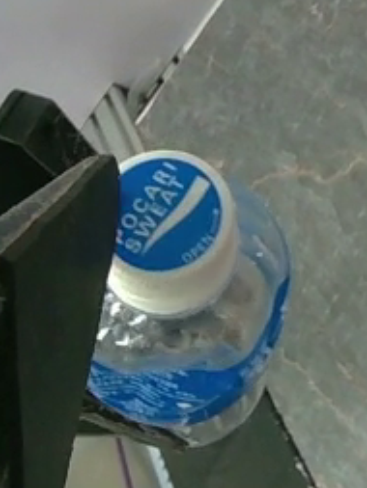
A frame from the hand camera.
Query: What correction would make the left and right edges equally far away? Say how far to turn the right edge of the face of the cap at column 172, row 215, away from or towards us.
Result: Turn it 5 deg away from us.
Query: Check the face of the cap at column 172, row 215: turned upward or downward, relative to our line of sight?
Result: Upward.
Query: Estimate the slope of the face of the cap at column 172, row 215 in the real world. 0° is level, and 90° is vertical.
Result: 46 deg.
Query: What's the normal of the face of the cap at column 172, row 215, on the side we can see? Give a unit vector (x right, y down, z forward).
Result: [-0.07, -0.26, -0.96]
